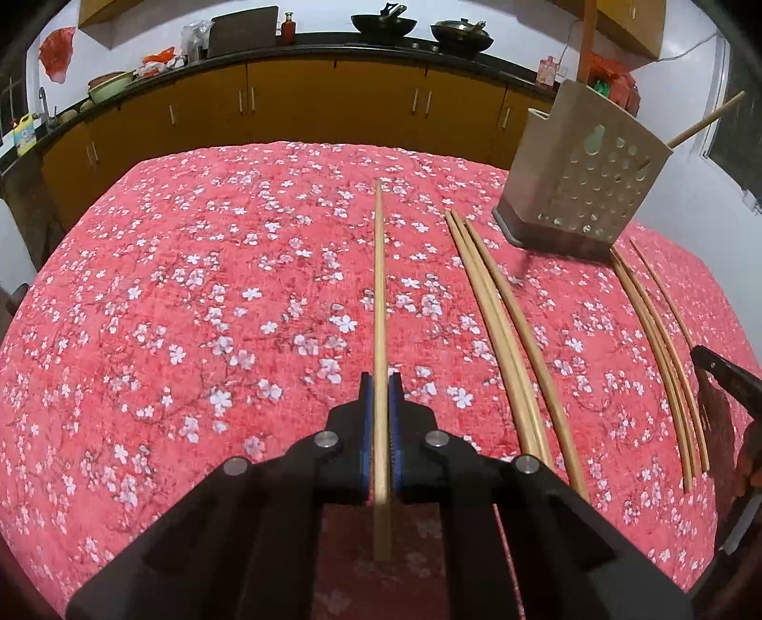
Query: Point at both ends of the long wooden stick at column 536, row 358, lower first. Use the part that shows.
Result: column 583, row 503 and column 465, row 220
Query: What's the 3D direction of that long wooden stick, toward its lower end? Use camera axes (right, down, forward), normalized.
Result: x=0.14, y=0.78, z=-0.61
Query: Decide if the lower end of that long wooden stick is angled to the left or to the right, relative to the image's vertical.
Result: to the right
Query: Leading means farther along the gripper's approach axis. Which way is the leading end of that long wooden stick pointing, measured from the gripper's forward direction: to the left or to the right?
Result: to the left
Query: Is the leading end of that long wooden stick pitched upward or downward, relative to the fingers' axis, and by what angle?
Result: upward by 37 degrees
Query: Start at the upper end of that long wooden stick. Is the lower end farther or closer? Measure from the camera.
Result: closer
